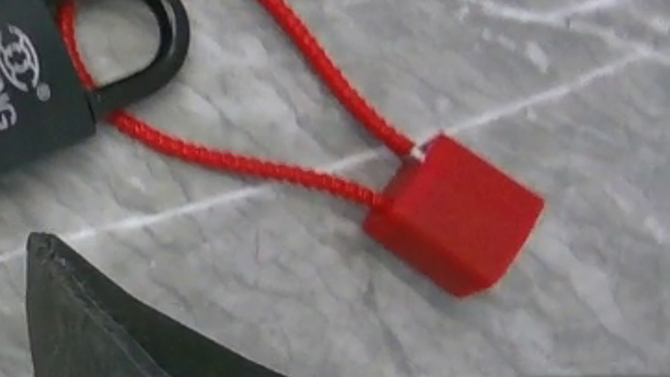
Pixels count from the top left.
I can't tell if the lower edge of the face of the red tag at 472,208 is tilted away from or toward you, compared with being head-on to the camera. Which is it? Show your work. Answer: Normal (right, down, forward): [0.41, -0.29, -0.87]
Result: toward
